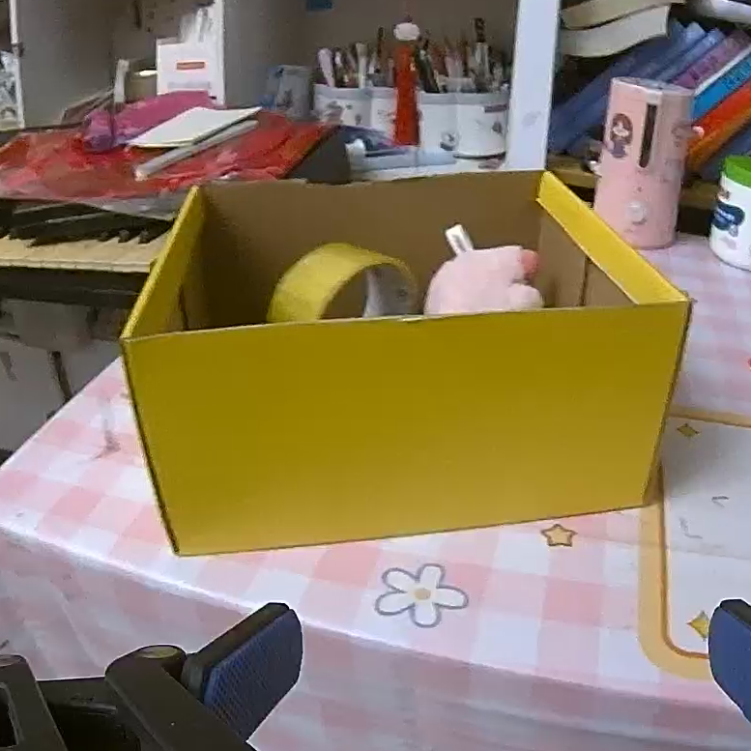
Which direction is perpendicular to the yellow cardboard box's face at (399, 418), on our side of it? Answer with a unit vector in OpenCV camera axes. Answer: x=0.10, y=0.53, z=-0.85
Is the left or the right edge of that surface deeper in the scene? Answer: the right edge
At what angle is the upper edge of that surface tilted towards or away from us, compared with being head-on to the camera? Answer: 35 degrees towards us
